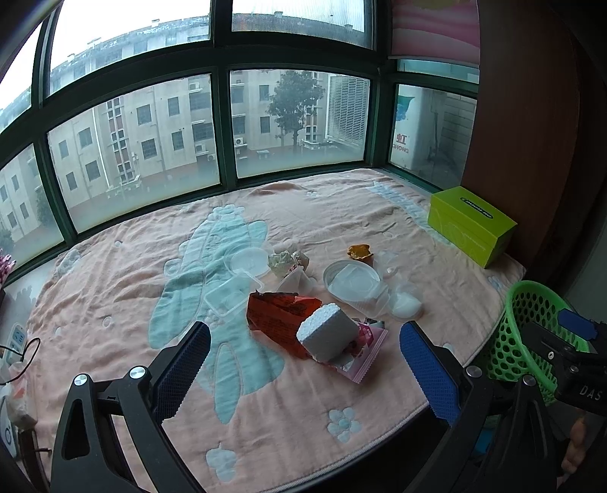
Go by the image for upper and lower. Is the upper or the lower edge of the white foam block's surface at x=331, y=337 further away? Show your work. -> Normal (right, down, forward): x=0.40, y=0.30, z=-0.87
Result: The lower edge
